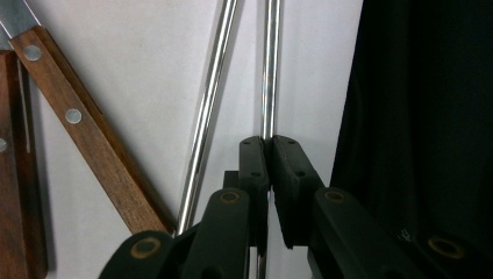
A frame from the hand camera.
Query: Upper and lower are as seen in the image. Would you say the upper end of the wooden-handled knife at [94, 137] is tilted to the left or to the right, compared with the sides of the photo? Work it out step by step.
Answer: Ends: upper [3, 0]; lower [161, 239]
Result: To the left.
